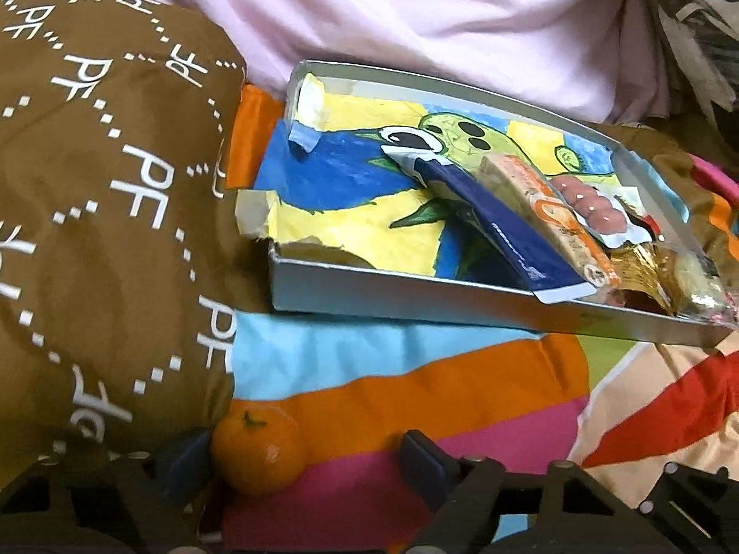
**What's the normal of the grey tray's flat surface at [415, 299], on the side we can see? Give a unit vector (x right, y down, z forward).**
(0.03, 0.80, -0.60)

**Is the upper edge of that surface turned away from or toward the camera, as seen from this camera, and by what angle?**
toward by 56°

